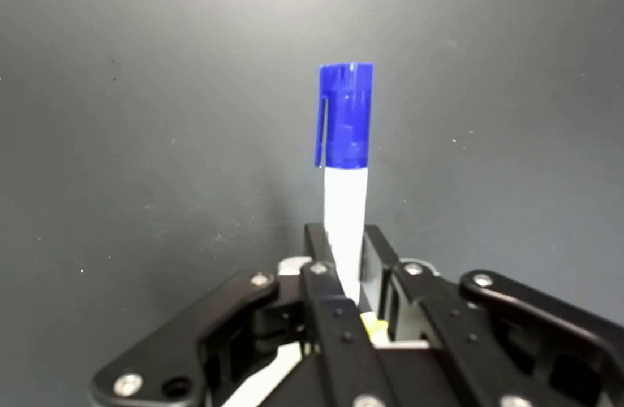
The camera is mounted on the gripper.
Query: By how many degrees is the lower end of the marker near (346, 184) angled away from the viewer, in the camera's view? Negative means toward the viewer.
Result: 8
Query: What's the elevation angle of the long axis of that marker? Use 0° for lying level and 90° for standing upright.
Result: 12°
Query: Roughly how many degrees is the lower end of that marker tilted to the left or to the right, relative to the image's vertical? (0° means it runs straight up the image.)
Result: to the left by 1°
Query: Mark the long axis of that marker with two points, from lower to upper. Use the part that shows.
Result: (344, 303) and (348, 62)
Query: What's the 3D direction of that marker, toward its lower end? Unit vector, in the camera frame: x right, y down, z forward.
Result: (0.00, 0.99, 0.17)
